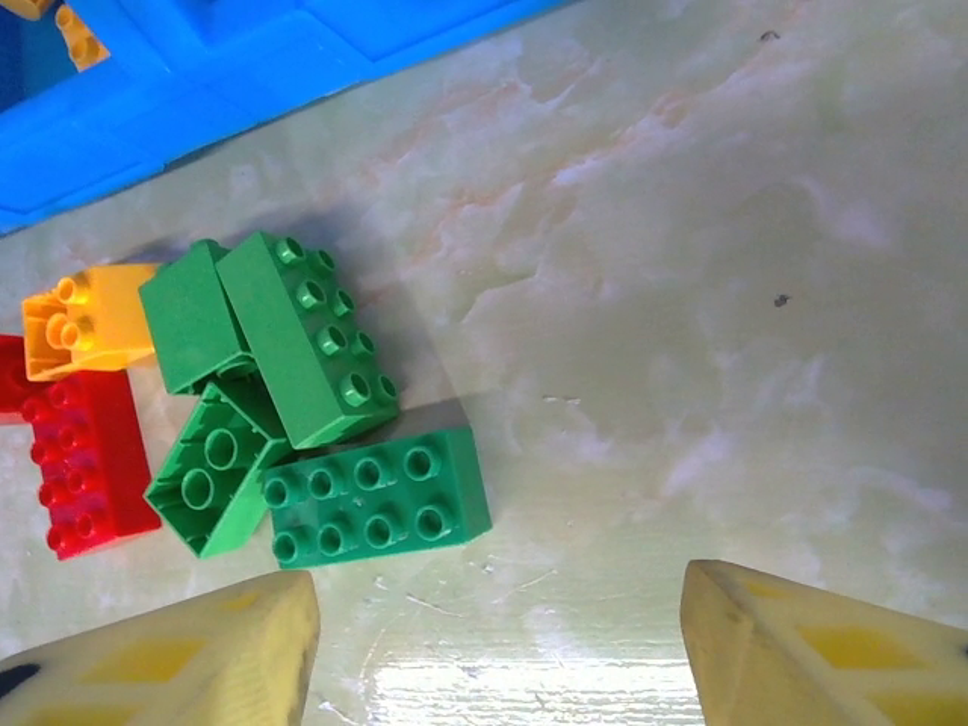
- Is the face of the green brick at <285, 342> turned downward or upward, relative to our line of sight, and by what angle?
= up by 7 degrees
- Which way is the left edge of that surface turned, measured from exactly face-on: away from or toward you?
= away
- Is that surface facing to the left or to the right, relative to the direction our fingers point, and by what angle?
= left by 21 degrees
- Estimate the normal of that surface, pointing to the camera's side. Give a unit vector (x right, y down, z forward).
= (-0.34, -0.07, -0.94)
